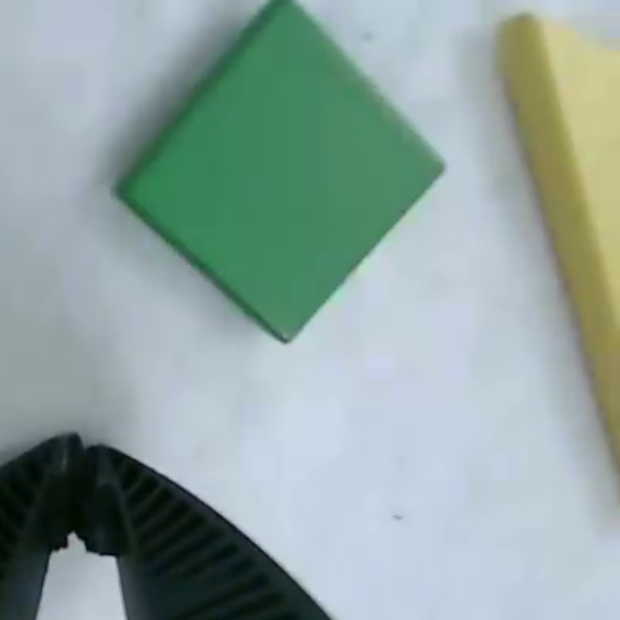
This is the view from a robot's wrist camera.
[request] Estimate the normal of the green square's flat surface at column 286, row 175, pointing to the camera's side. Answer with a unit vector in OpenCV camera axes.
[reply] (0.37, 0.11, -0.92)
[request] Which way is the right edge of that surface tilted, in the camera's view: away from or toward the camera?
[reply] away
